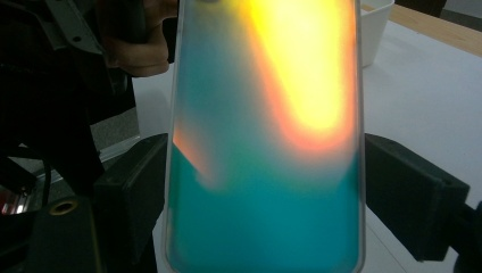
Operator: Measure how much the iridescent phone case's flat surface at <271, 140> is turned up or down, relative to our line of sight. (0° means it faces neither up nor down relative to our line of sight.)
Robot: up by 6°
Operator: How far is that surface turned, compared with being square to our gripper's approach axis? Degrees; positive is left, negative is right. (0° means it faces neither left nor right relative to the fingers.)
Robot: 1
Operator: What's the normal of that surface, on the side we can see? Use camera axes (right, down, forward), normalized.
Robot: (-0.01, -0.11, -0.99)
